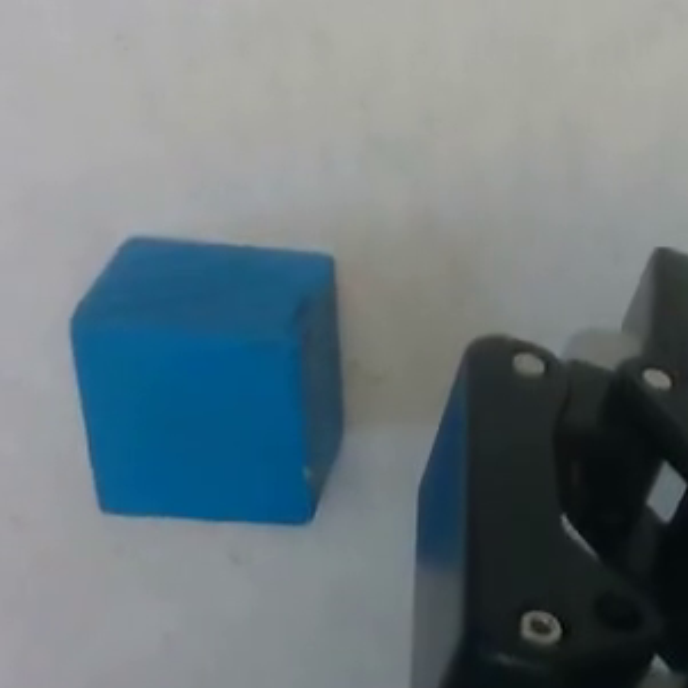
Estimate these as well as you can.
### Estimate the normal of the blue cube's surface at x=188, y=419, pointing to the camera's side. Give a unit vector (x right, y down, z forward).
[-0.15, 0.45, -0.88]

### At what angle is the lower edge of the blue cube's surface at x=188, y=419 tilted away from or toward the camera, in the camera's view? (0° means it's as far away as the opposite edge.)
Away from the camera by 31 degrees

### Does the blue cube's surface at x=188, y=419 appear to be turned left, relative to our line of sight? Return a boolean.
True

